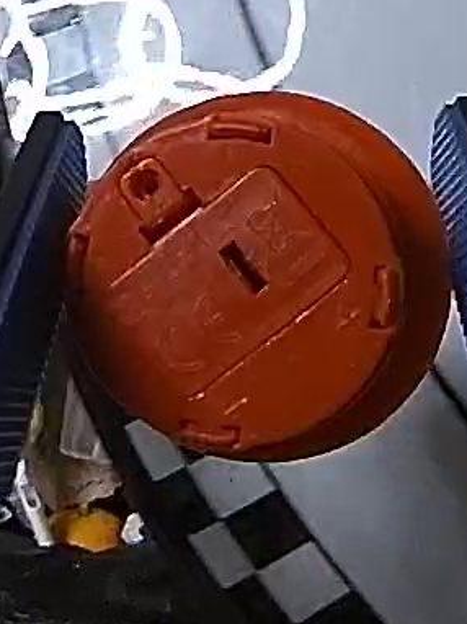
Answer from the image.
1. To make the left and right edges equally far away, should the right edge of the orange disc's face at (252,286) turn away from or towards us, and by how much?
turn it 10° away from us
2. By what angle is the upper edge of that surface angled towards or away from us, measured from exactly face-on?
2° towards
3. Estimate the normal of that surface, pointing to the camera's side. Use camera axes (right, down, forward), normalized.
x=-0.19, y=0.05, z=-0.98
